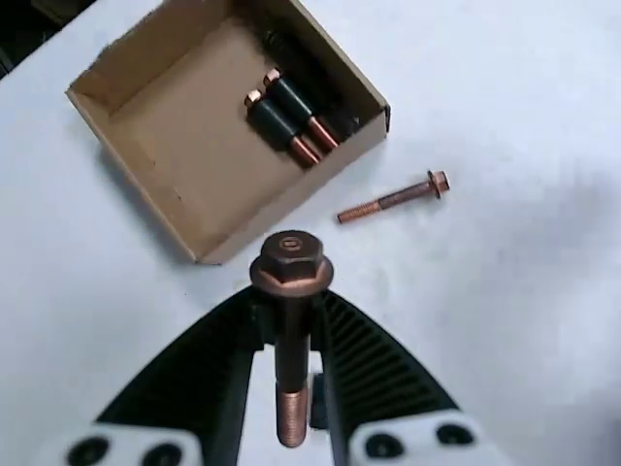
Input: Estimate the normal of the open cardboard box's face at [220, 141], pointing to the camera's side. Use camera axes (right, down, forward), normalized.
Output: [-0.17, -0.10, -0.98]
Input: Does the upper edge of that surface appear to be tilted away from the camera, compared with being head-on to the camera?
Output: Yes
